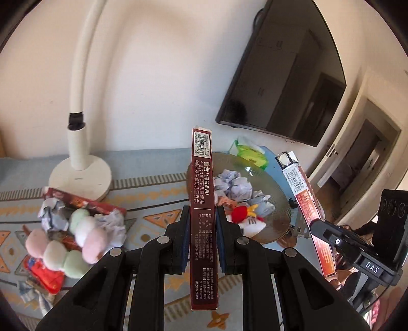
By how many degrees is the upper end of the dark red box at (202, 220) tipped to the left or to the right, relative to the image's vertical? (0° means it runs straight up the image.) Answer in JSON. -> {"direction": "left", "degrees": 1}
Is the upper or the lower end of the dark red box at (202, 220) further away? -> upper
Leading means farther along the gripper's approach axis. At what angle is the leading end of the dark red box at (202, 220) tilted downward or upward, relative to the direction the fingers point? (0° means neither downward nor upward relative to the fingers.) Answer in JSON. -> {"direction": "up", "degrees": 41}
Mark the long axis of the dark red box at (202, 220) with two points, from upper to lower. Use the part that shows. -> (201, 127) and (203, 310)
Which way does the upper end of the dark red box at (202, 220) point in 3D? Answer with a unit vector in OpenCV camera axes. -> (-0.01, -0.82, 0.58)
